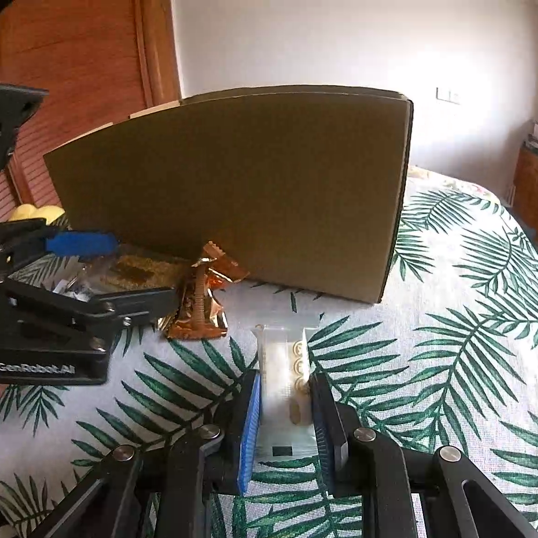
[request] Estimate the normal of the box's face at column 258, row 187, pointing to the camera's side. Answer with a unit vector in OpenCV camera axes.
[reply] x=-0.35, y=0.62, z=-0.70
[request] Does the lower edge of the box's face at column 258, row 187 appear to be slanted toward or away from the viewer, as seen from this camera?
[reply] Away from the viewer.
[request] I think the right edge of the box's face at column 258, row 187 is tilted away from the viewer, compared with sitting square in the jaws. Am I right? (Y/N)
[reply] N
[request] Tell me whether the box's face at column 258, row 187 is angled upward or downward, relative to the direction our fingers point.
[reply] Downward.
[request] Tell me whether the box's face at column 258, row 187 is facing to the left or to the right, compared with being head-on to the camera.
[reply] To the left.
